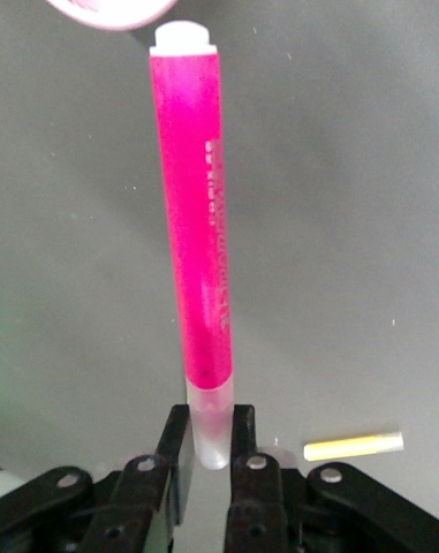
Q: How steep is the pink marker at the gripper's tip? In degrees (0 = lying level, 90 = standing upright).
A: 5 degrees
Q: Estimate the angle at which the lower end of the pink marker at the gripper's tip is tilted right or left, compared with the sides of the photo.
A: Right by 5 degrees
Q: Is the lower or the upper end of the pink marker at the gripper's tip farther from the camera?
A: Lower
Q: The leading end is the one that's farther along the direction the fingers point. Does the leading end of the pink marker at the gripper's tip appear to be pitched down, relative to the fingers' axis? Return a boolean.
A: True
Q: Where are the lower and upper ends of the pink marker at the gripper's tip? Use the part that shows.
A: column 217, row 468 and column 180, row 21
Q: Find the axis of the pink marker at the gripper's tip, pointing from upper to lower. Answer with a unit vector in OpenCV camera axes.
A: [0.04, 0.82, 0.57]
